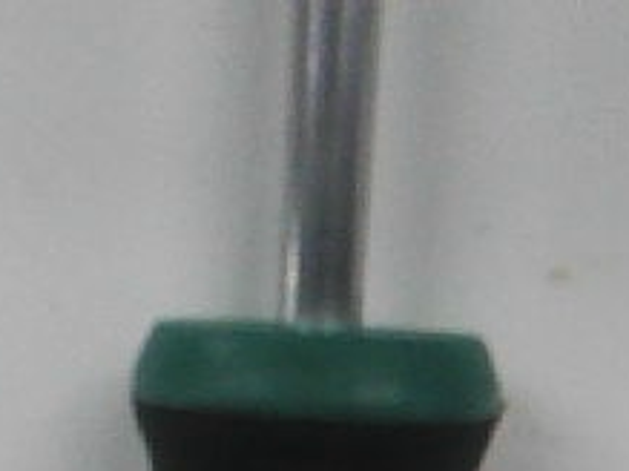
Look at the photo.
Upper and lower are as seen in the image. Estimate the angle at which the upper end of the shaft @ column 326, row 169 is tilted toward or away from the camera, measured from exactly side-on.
Away from the camera by 5 degrees.
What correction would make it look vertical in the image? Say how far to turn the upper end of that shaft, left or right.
Turn it left by 2 degrees.
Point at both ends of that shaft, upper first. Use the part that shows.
column 332, row 0 and column 320, row 325
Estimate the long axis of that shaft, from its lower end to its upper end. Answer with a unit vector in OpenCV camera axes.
(0.03, -1.00, 0.04)
